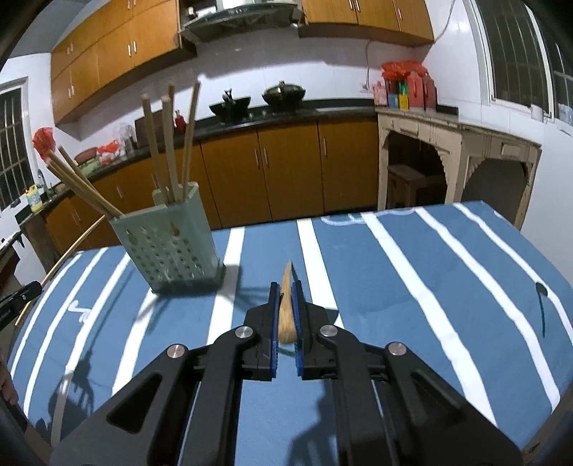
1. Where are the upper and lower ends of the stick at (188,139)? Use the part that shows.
(198,80) and (184,199)
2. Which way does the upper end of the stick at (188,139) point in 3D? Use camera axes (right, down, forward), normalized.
(0.25, -0.80, -0.54)
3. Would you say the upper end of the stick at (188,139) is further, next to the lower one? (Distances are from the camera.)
no
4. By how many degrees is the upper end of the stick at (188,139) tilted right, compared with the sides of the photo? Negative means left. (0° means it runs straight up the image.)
7
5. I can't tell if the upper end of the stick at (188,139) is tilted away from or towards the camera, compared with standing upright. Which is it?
towards
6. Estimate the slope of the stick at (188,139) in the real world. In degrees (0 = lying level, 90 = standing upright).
69 degrees
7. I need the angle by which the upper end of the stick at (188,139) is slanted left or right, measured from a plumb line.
right by 19 degrees
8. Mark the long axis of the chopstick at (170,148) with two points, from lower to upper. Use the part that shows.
(177,201) and (167,95)
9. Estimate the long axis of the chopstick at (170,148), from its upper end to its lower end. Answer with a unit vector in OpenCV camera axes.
(-0.24, 0.58, 0.78)
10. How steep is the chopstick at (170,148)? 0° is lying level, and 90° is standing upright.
61 degrees
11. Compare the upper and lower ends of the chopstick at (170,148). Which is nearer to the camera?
upper
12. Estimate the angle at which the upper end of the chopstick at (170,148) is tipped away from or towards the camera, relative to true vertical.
towards by 28 degrees
